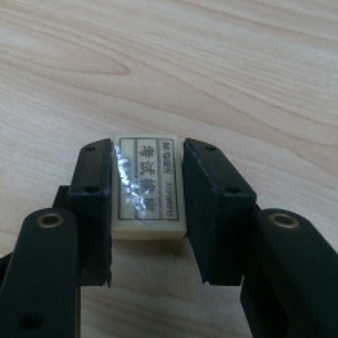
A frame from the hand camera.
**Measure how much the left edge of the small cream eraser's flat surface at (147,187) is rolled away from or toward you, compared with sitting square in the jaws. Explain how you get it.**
Normal (right, down, forward): (0.19, -0.42, -0.89)
Line between the fingertips: (0.99, 0.00, 0.17)
Result: toward by 2 degrees

